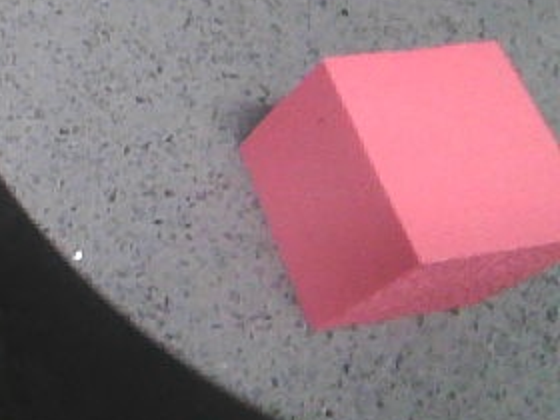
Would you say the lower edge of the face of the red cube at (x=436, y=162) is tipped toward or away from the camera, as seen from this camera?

toward

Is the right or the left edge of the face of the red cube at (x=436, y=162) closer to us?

left

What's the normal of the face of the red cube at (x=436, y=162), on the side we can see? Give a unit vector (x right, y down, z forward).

[0.40, -0.42, -0.81]

